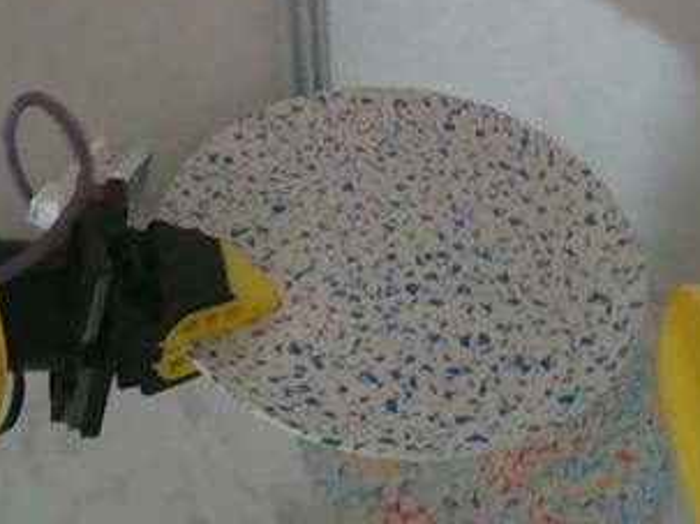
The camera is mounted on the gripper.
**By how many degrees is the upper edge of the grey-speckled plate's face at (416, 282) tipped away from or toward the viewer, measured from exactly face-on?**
Away by 42 deg

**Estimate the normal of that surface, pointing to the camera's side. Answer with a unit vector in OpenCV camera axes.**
[0.04, -0.69, -0.73]

